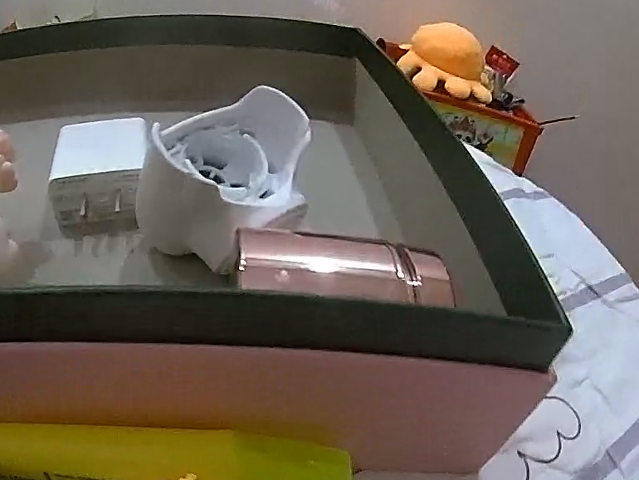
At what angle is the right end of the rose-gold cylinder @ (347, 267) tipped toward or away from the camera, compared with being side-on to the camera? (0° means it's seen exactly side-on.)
10 deg away from the camera
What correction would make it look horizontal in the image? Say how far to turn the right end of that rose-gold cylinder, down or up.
Turn it 9 deg up
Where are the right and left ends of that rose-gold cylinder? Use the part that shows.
(456, 287) and (236, 254)
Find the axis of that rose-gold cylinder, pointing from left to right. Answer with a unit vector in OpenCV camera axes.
[0.99, 0.11, 0.11]
